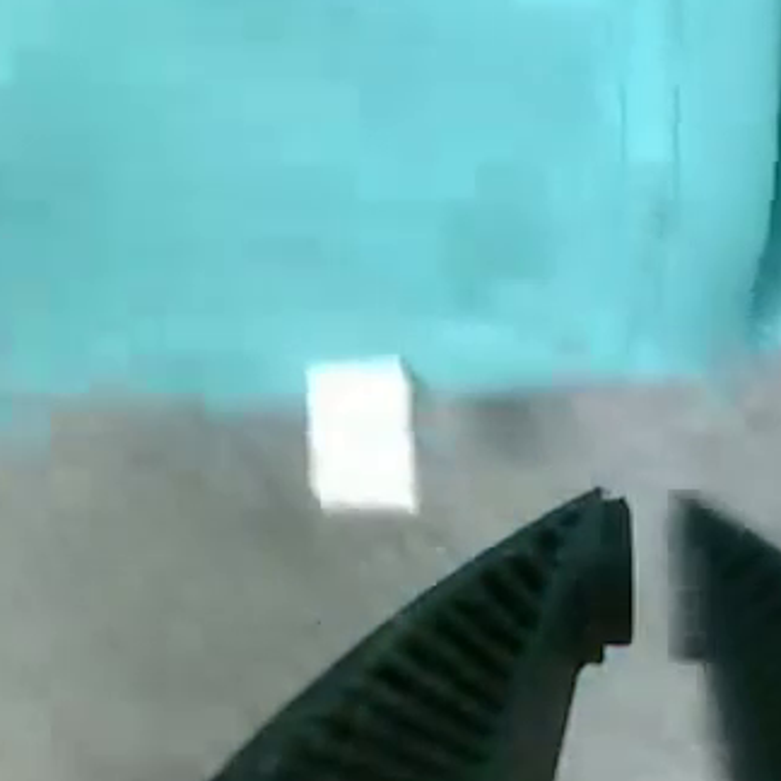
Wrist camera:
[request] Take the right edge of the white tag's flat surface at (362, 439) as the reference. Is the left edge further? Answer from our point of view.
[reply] Yes
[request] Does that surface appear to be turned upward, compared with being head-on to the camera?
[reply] No
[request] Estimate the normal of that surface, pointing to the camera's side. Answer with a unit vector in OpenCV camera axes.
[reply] [-0.25, 0.55, -0.80]
